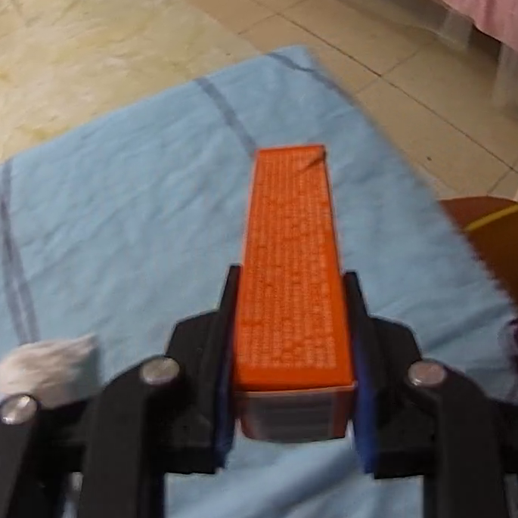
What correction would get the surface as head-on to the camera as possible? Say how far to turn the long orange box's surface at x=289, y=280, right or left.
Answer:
turn it right by 6°
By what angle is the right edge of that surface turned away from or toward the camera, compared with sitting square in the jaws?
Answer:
toward by 5°
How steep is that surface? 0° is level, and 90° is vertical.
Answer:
19°
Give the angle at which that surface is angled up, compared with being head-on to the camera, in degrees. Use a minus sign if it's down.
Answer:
44
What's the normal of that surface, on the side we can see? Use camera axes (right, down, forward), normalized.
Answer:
x=-0.11, y=-0.73, z=-0.68
